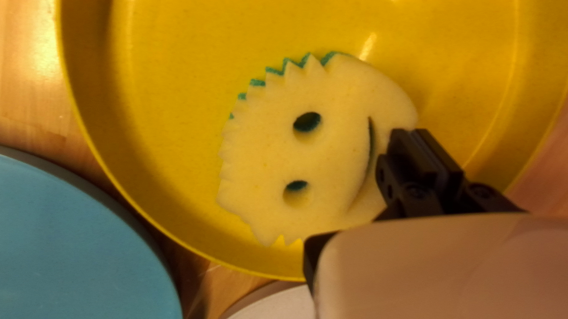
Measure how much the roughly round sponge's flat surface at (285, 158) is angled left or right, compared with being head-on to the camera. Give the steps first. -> Normal (right, down, forward): x=0.02, y=0.29, z=-0.96
Result: 2 degrees right
